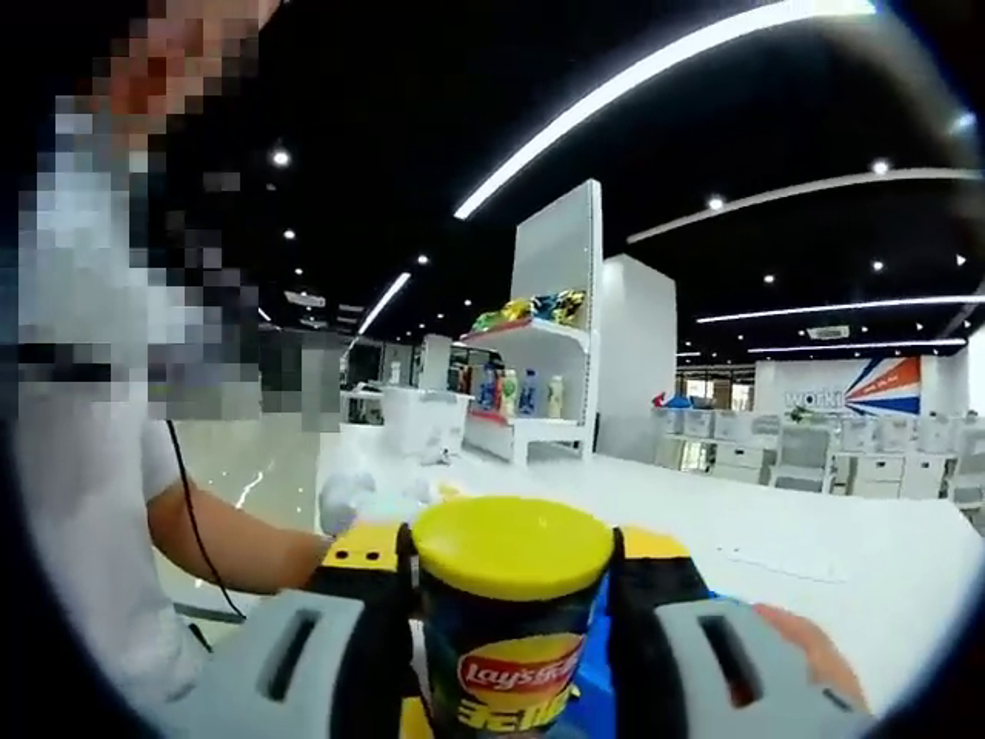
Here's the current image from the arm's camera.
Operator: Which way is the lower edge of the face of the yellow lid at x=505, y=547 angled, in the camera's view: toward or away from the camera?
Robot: toward
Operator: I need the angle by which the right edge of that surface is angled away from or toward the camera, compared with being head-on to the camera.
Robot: away by 4°
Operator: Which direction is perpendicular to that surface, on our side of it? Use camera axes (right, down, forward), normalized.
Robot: (0.04, -0.99, -0.13)
